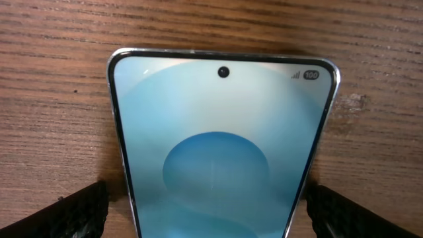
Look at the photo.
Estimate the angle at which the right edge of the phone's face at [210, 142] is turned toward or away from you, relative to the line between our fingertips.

1 deg away

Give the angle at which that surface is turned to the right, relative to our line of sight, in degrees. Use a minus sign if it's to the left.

0

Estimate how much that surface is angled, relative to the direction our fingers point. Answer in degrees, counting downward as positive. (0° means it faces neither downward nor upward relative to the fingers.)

2

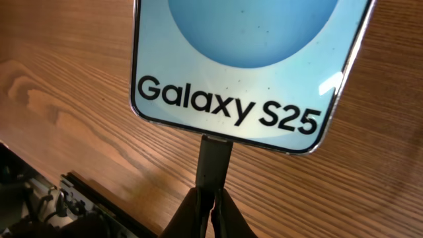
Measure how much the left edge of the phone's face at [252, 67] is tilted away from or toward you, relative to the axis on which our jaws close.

9 deg away

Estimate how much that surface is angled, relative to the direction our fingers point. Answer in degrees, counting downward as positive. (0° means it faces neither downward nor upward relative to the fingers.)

-8

